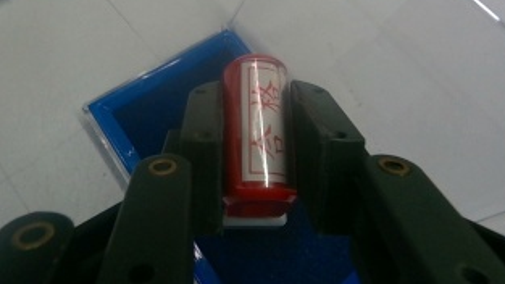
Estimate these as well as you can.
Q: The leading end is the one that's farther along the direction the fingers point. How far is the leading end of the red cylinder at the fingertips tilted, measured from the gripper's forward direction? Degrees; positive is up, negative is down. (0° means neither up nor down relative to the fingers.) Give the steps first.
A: Ends: upper (257, 55); lower (256, 217)
Axis, lower to upper (right, down, forward): x=0.01, y=-0.97, z=0.24
Fingers: x=-0.08, y=-0.44, z=0.90
Result: 50
